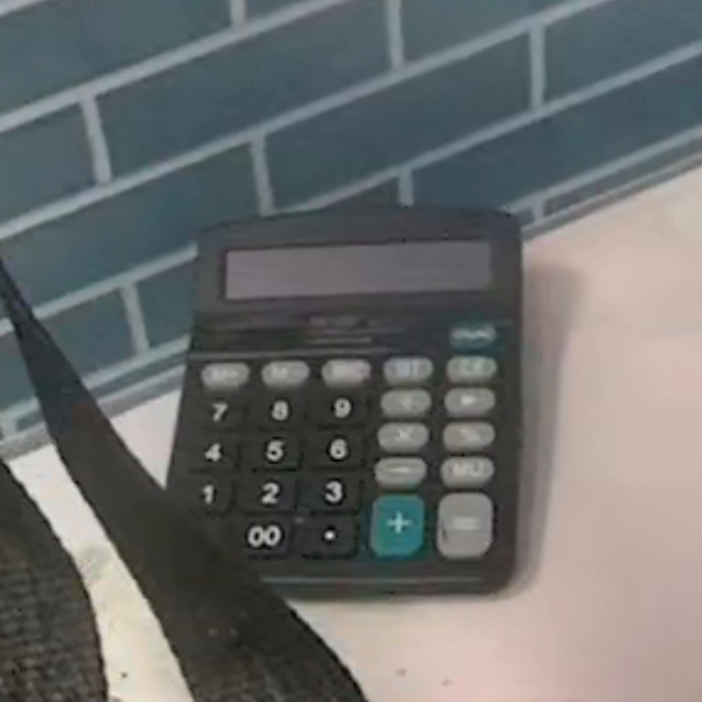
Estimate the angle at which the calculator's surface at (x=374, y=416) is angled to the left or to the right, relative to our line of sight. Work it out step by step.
Normal (right, down, forward): [-0.08, -0.65, -0.76]
Result: 5° left.
